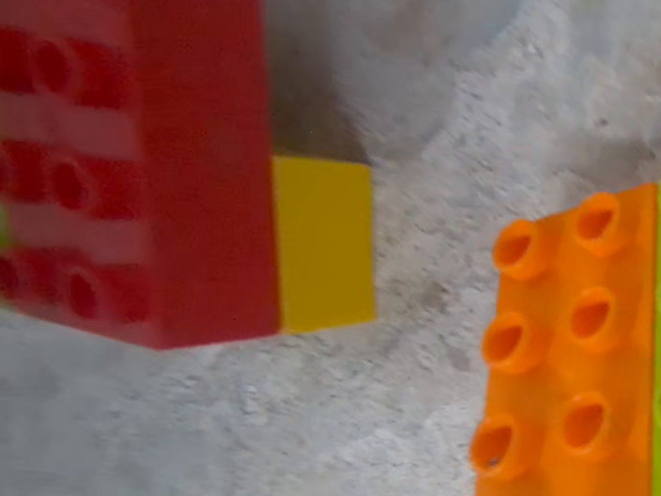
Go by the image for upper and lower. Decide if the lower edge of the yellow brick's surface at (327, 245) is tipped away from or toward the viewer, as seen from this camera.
Away from the viewer.
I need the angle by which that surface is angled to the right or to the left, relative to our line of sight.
To the right by 40 degrees.
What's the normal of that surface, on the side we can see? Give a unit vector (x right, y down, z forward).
x=0.64, y=0.12, z=-0.76
